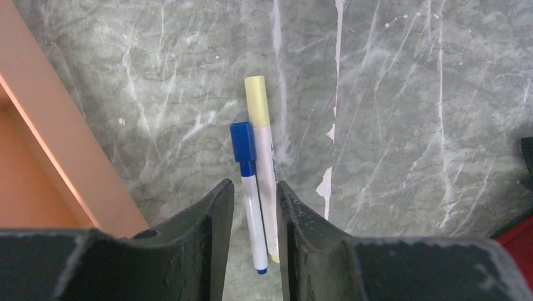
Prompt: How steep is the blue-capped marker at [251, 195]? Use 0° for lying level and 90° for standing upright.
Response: 4 deg

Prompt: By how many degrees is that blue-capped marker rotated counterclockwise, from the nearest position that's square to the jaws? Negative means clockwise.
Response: 10

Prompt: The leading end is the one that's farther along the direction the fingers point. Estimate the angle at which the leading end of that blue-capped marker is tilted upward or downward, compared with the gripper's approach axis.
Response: 54 deg up

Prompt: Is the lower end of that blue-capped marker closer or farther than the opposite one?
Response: farther

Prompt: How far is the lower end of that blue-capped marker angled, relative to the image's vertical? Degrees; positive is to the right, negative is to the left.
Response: 9

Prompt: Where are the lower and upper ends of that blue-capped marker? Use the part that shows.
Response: [263, 273] and [239, 122]

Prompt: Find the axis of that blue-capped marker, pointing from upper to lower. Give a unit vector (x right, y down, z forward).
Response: x=0.13, y=0.96, z=0.25

